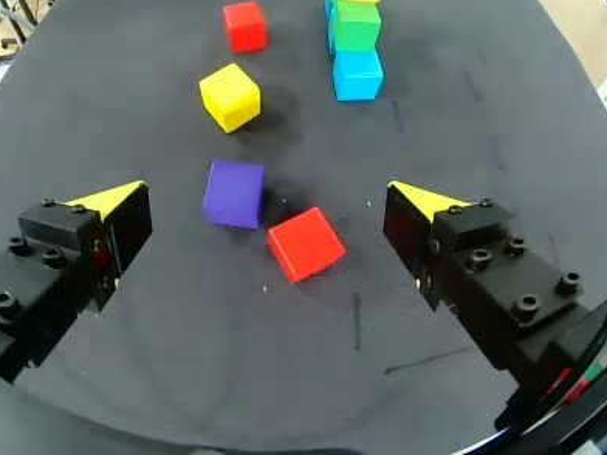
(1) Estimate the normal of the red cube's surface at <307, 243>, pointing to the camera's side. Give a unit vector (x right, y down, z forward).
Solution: (0.10, -0.25, -0.96)
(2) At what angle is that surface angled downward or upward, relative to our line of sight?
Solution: Up by 11 degrees
